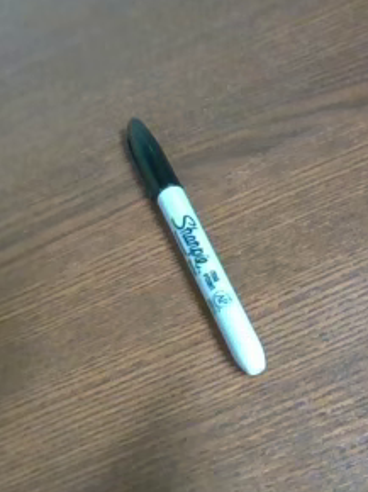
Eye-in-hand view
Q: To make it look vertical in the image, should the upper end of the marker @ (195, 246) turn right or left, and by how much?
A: turn it right by 27 degrees
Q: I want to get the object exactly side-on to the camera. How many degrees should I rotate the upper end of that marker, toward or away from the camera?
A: turn it toward the camera by 35 degrees
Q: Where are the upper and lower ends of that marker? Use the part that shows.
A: (130, 120) and (259, 373)
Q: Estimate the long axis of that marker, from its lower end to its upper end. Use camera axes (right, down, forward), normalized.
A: x=-0.37, y=-0.75, z=0.55
